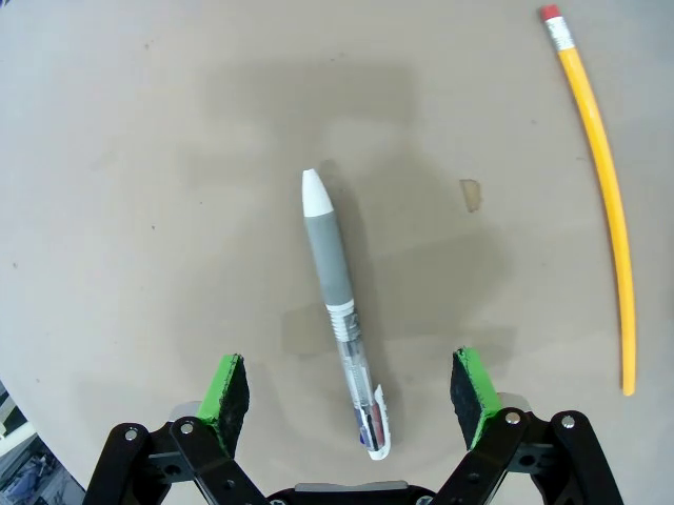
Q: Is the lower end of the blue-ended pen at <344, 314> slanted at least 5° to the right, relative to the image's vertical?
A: Yes
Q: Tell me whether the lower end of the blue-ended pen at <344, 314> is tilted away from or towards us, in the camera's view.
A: Away from us
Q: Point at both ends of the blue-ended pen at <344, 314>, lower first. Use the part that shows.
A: <381, 459> and <307, 170>
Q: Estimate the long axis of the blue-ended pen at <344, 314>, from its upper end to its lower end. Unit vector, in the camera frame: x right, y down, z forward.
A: [0.23, 0.92, 0.33]
